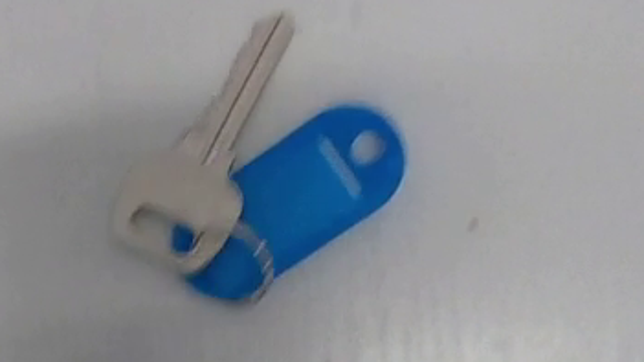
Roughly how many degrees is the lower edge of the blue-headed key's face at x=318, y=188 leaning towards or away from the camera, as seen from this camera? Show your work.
Normal (right, down, forward): [0.08, -0.26, -0.96]
Result: 14 degrees towards the camera.

